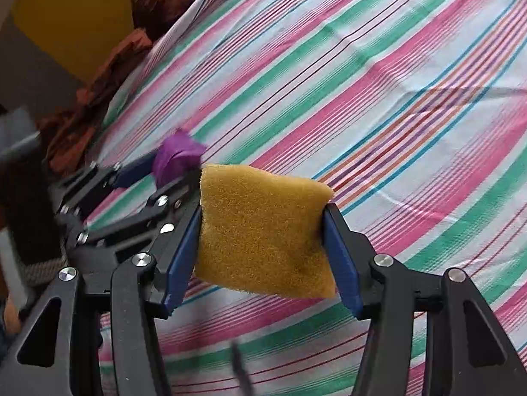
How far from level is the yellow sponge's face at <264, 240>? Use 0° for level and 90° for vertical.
33 deg
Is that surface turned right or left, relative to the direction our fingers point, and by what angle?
0 deg
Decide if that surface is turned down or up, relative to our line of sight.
down
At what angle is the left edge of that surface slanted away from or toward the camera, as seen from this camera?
1 deg toward
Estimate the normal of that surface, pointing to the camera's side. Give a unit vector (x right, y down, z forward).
x=0.02, y=0.10, z=-0.99
